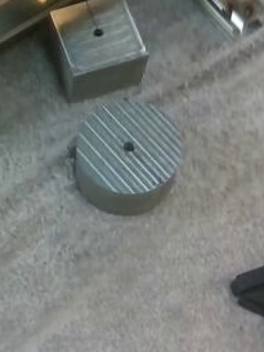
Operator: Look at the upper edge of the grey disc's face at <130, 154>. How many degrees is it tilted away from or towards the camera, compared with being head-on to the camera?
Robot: away by 24°
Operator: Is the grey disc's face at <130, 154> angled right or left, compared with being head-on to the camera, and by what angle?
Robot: right by 5°
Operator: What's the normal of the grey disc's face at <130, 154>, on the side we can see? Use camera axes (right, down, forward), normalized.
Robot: x=0.08, y=-0.38, z=-0.92
